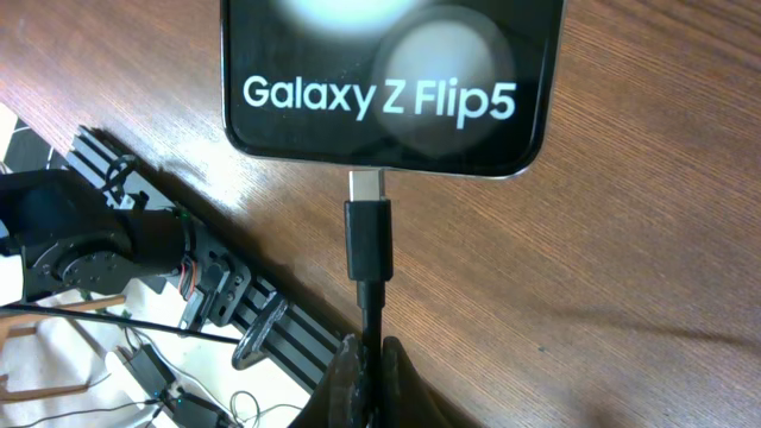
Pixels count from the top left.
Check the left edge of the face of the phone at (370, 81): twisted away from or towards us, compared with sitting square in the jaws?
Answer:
Away
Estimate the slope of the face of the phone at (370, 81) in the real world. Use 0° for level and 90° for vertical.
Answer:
14 deg
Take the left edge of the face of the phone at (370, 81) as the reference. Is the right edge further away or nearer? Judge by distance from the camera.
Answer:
Nearer
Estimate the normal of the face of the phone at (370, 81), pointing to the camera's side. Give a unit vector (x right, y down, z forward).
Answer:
(-0.26, 0.23, -0.94)
